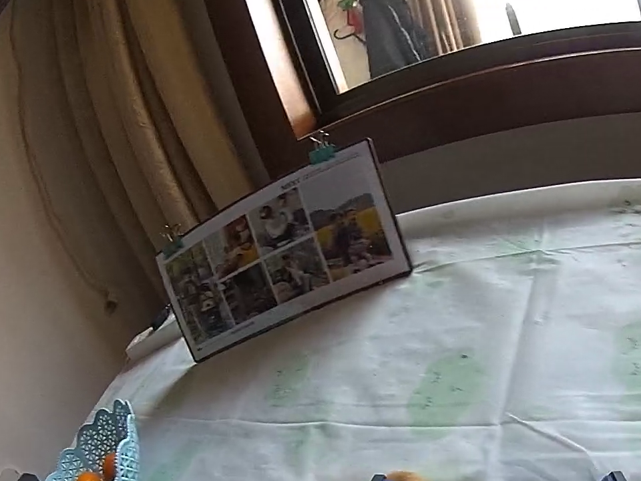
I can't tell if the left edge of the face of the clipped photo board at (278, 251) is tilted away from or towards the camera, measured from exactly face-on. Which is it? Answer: away
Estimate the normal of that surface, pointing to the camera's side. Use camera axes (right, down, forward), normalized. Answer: (-0.33, 0.07, -0.94)
